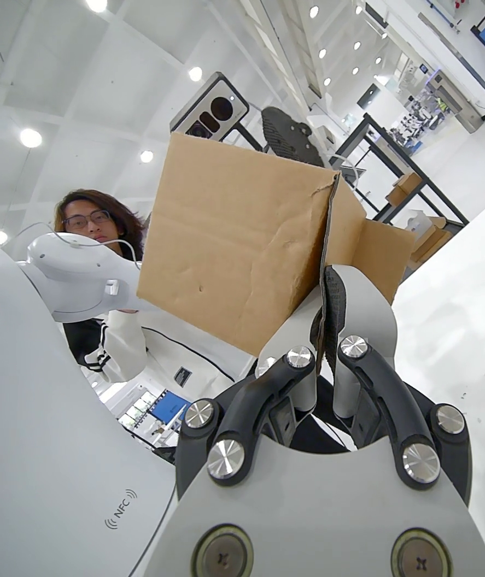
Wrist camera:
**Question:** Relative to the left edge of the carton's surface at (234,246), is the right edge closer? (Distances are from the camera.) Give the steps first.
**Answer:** Normal (right, down, forward): x=-0.55, y=0.07, z=-0.83
Result: Yes

